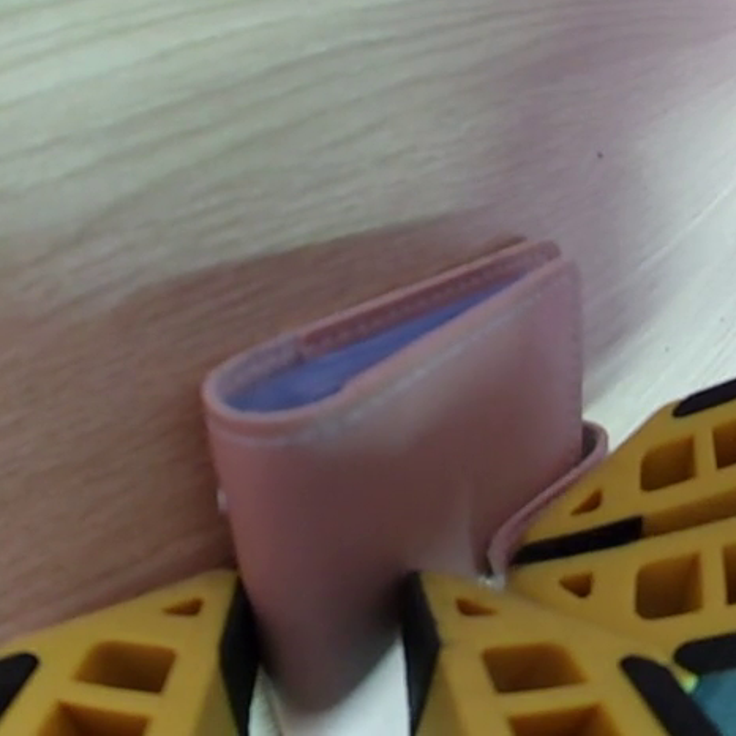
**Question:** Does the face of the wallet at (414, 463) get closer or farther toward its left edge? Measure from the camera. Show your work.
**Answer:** Normal (right, down, forward): (0.68, 0.20, -0.71)
Result: closer

